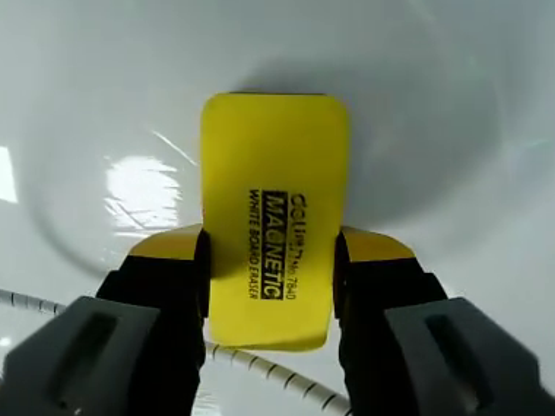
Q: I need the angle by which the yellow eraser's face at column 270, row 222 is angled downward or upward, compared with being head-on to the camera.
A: down by 20 deg
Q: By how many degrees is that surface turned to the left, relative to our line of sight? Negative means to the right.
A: 3
